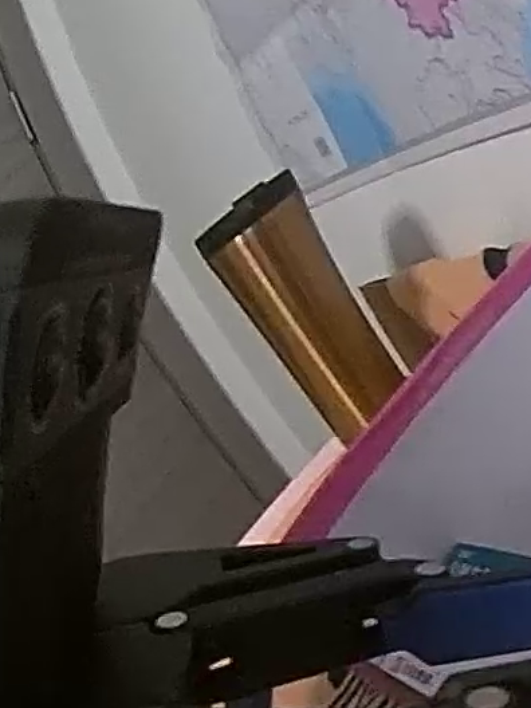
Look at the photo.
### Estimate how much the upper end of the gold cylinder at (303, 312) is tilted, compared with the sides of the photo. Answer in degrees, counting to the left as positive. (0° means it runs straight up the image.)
32

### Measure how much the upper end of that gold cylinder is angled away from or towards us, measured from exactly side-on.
14 deg towards us

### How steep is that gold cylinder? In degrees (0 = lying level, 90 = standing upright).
86 deg

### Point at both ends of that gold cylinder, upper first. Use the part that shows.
(237, 199) and (376, 421)

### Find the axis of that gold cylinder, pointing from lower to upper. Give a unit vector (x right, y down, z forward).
[-0.59, -0.77, -0.24]

